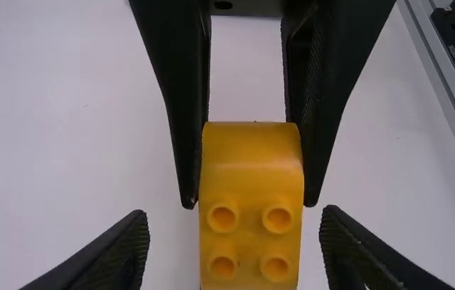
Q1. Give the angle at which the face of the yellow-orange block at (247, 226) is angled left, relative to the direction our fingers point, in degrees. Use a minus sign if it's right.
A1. 0

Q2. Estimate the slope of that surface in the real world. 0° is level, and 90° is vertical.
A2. 40 degrees.

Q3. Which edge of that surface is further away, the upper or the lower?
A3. Lower.

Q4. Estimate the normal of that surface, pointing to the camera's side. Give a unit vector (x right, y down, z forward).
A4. x=-0.02, y=0.21, z=-0.98

